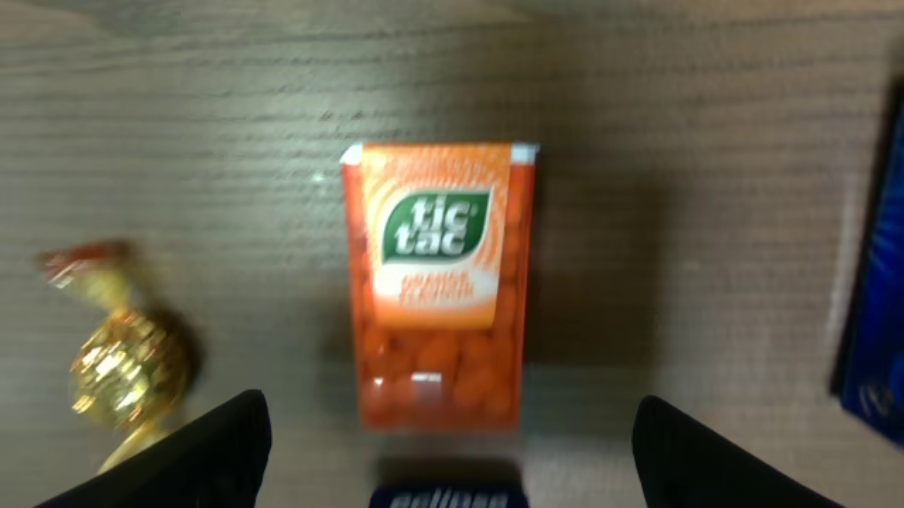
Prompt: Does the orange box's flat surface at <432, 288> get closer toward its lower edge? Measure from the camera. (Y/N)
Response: N

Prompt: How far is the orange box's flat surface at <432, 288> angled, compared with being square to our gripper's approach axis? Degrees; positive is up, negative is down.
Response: 13

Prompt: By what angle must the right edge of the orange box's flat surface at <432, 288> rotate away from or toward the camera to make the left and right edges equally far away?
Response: Turn it 2° away from the camera.

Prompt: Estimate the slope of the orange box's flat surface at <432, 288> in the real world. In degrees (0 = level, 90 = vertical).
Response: 0°.

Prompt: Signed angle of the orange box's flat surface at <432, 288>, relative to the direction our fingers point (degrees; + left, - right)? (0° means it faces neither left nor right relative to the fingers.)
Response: -3

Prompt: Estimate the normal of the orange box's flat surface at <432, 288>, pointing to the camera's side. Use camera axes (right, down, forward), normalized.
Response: (0.00, 0.23, -0.97)

